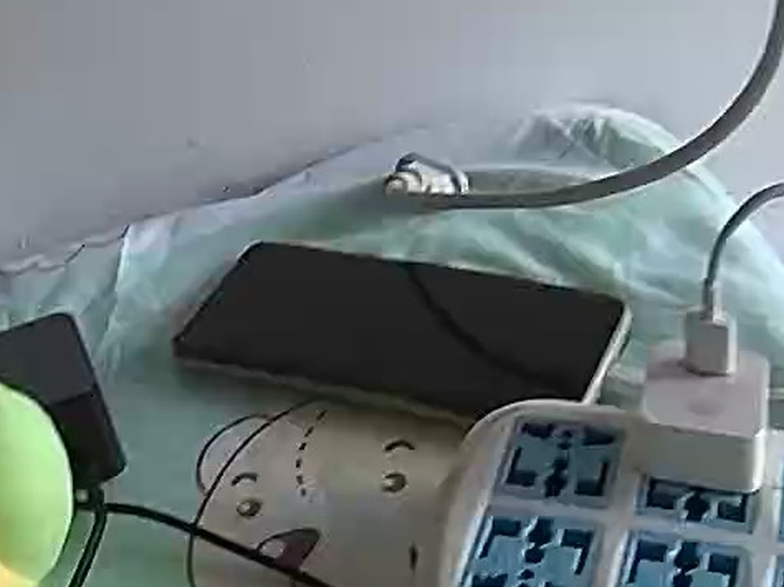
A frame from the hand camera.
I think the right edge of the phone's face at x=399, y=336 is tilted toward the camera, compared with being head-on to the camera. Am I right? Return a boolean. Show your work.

Normal (right, down, forward): [-0.18, -0.80, -0.58]
Result: true

